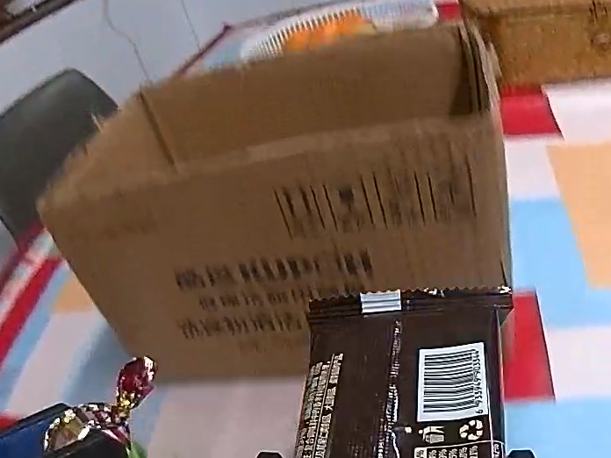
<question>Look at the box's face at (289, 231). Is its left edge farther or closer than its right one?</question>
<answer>farther</answer>
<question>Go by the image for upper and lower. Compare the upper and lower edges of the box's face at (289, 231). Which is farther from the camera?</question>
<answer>lower</answer>
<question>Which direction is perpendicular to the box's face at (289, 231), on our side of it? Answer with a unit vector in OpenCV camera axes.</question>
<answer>x=-0.18, y=0.62, z=-0.76</answer>
